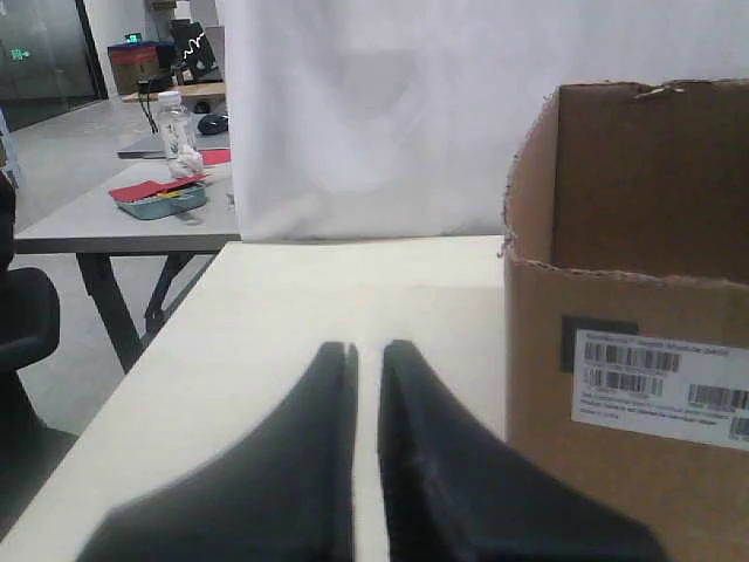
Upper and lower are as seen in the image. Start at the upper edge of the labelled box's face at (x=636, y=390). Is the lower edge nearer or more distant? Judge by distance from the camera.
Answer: more distant
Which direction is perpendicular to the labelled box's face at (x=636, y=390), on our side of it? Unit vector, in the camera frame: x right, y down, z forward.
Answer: x=-0.33, y=0.53, z=-0.79
